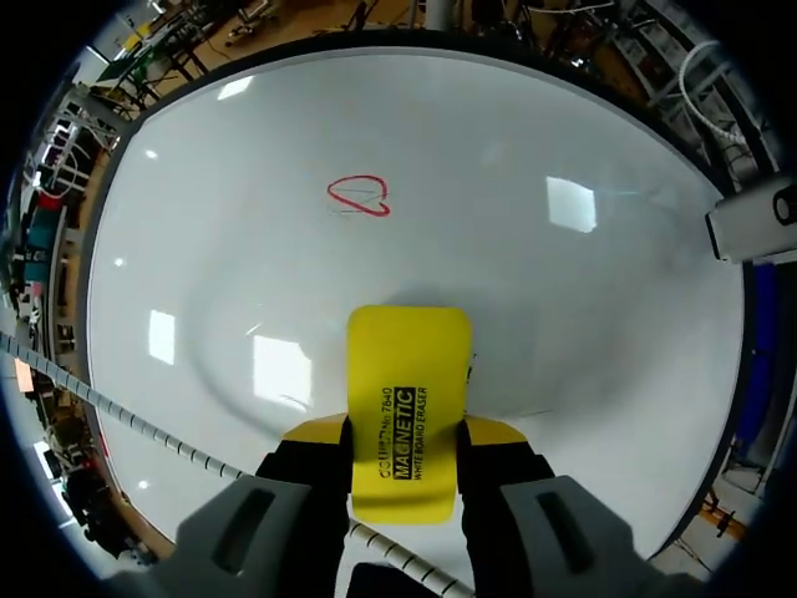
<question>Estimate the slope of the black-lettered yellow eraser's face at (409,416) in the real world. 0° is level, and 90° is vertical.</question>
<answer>4 degrees.</answer>
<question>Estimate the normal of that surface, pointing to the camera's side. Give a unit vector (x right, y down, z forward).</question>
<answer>[-0.02, -0.10, -1.00]</answer>
